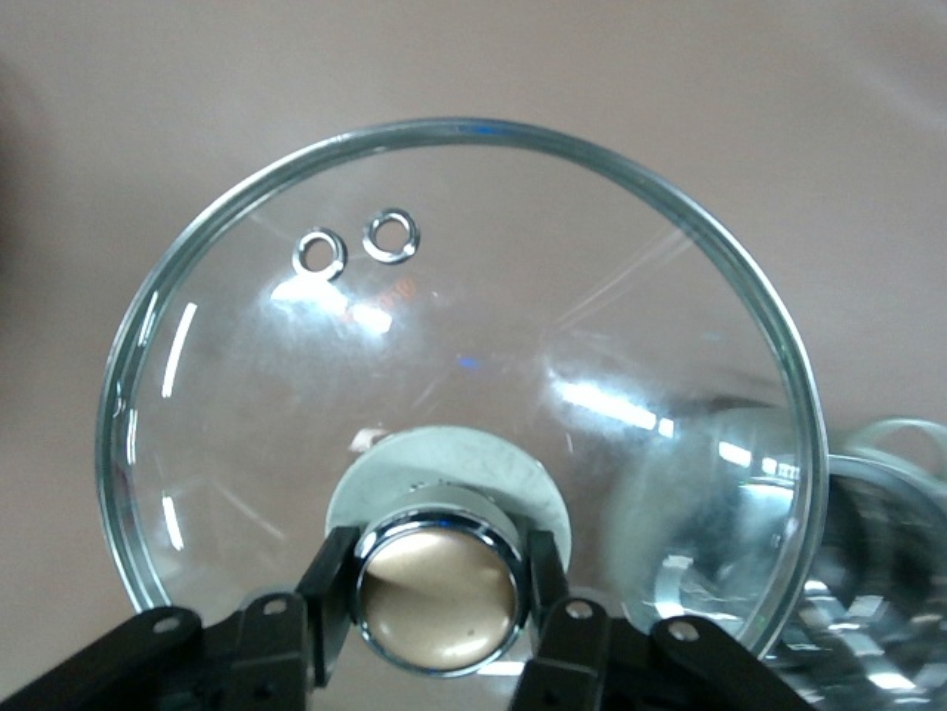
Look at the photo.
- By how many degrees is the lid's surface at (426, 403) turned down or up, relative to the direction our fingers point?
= Down by 7°
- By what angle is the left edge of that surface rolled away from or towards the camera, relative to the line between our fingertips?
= Away by 2°
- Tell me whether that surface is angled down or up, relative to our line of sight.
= Down
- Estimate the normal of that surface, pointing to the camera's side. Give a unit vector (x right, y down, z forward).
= (-0.04, 0.20, -0.98)
